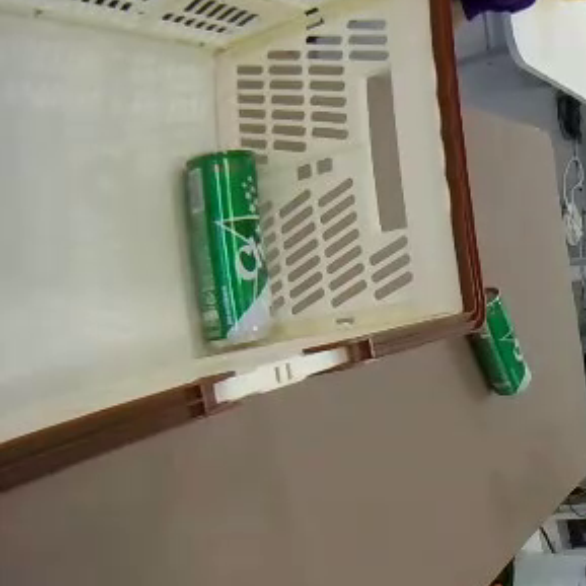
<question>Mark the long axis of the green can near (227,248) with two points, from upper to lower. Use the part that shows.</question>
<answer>(215,152) and (244,343)</answer>
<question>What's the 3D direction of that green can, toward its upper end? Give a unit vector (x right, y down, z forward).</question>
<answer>x=-0.19, y=-0.98, z=0.01</answer>
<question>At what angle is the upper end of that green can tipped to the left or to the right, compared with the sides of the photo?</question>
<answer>Left by 8 deg.</answer>
